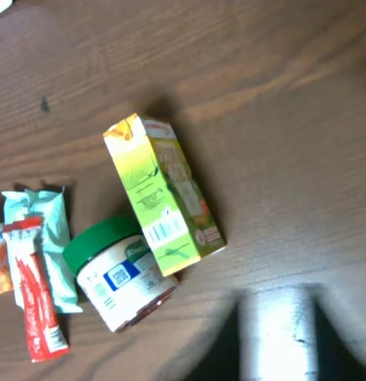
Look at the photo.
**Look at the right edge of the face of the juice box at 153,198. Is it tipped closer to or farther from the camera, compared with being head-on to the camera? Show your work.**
Normal (right, down, forward): x=-0.49, y=0.02, z=-0.87
Result: Closer

